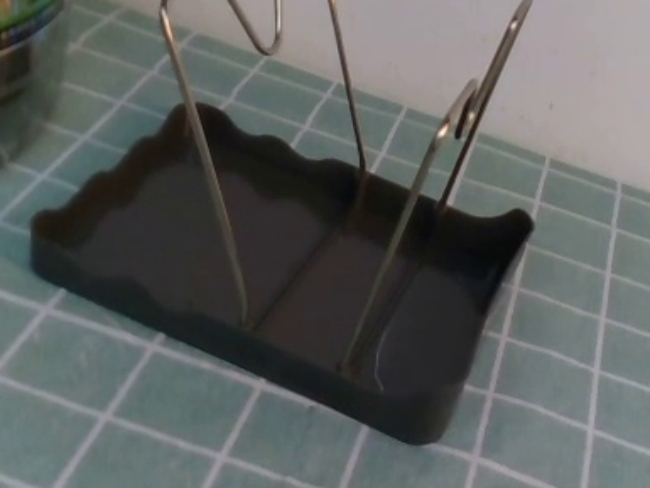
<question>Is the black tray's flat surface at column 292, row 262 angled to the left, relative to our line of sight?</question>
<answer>No.</answer>
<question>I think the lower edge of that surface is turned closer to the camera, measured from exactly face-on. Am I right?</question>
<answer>Yes.</answer>
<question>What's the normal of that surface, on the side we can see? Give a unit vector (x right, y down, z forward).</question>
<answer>x=0.20, y=-0.74, z=-0.65</answer>
